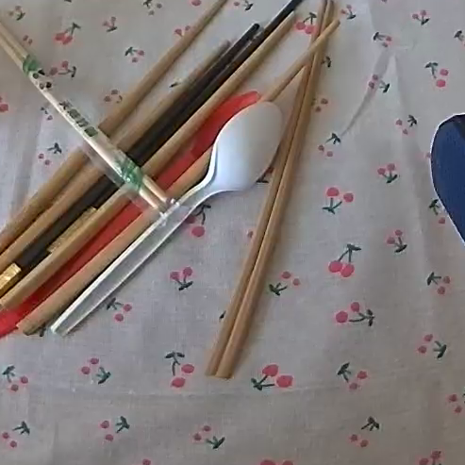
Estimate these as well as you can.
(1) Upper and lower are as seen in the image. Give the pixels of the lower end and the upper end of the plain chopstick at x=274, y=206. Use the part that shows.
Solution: x=216, y=377 and x=323, y=28
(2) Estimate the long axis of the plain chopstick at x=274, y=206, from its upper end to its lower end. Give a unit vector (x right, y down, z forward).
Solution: x=-0.30, y=0.90, z=-0.32
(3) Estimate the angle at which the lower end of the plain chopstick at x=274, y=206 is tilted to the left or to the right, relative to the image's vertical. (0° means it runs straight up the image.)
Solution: 17 degrees to the left
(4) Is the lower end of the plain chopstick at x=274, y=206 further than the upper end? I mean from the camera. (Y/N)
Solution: N
